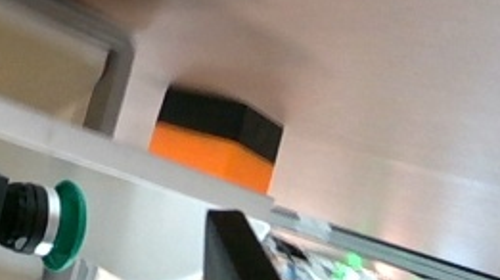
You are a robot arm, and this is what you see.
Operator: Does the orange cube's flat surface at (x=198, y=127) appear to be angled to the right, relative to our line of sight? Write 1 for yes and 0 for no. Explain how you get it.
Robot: Normal (right, down, forward): [-0.59, -0.26, -0.77]
Result: 0
